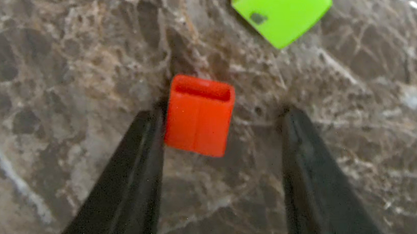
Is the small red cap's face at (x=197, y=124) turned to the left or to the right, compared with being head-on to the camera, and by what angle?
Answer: Left by 6 deg.
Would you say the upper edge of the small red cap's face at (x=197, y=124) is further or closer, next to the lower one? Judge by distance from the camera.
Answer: Closer.
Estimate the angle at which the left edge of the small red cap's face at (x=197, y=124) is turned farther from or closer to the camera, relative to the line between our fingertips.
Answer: Farther by 2 deg.
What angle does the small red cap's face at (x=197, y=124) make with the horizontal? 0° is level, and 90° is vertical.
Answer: 4 deg.
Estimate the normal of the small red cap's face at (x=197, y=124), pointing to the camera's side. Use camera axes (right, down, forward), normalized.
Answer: x=-0.06, y=0.59, z=-0.81
